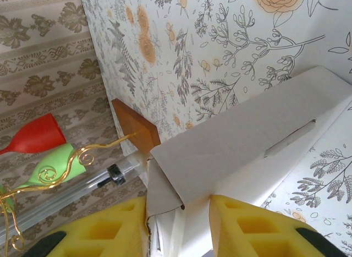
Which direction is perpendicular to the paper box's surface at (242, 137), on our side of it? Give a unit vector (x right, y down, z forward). x=0.11, y=-0.54, z=-0.83
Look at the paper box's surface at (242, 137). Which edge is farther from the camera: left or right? The right edge.
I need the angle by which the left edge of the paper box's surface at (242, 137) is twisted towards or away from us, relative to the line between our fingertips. Towards us by 7 degrees.
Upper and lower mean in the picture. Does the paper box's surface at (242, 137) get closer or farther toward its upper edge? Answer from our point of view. Farther.
